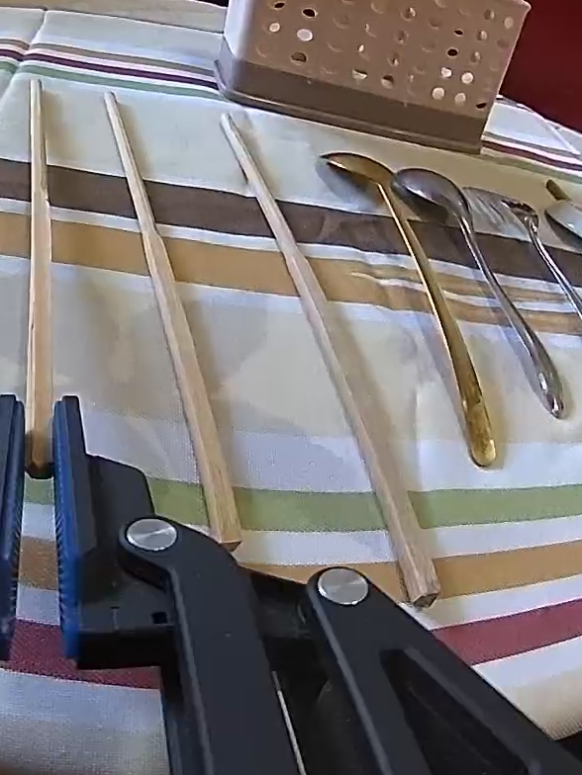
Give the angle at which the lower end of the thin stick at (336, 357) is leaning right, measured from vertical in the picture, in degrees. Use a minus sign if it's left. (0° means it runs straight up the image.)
22
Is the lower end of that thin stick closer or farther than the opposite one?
closer
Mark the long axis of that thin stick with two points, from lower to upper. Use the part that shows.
(419, 608) and (221, 116)
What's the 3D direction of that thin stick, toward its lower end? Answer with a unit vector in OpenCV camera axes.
[0.27, 0.79, -0.55]
